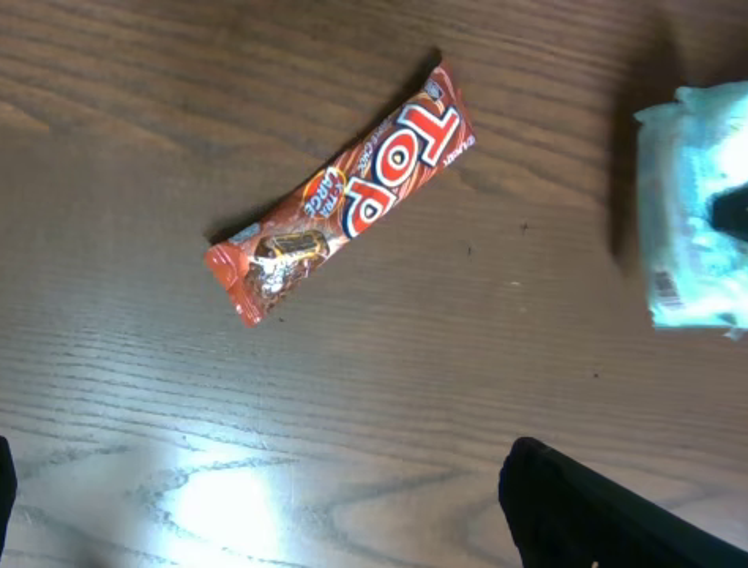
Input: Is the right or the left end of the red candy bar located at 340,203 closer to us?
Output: Left.
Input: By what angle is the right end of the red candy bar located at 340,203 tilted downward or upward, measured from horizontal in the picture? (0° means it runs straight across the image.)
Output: Up by 38 degrees.
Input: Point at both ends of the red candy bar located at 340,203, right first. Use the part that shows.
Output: 472,101 and 222,293
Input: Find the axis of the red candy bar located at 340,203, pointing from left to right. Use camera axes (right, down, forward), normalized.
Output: x=0.78, y=-0.61, z=0.16
